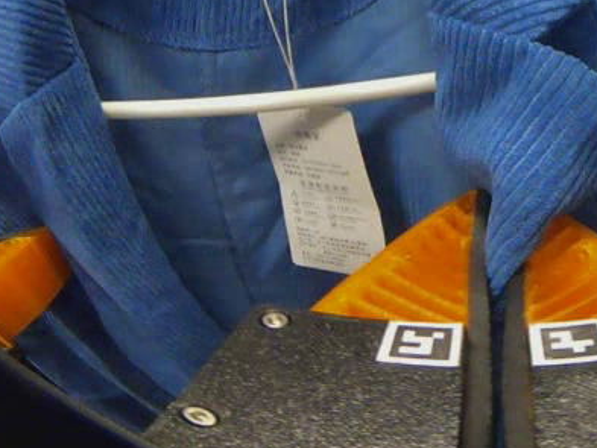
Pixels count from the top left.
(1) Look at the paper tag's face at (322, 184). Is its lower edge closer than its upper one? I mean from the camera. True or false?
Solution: False
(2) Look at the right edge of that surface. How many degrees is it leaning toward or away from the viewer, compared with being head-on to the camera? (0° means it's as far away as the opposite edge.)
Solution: Toward by 21°
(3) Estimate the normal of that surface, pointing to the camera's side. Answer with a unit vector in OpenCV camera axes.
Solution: x=-0.36, y=0.52, z=-0.78
